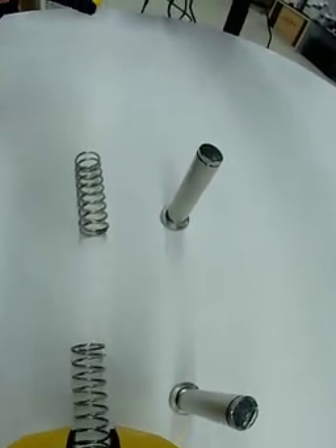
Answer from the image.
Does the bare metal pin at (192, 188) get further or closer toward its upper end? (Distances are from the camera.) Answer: Closer
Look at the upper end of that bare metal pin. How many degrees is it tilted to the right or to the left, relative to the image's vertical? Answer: To the right by 29°
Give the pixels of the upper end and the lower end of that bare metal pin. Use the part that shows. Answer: (215, 147) and (169, 229)
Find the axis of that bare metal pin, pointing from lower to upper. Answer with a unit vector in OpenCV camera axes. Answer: x=0.27, y=-0.48, z=-0.84
